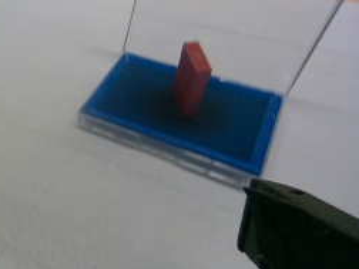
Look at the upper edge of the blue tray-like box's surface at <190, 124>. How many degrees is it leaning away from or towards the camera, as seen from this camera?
44° away
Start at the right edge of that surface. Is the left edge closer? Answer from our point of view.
yes
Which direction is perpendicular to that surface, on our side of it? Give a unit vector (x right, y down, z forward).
(0.21, -0.66, -0.72)
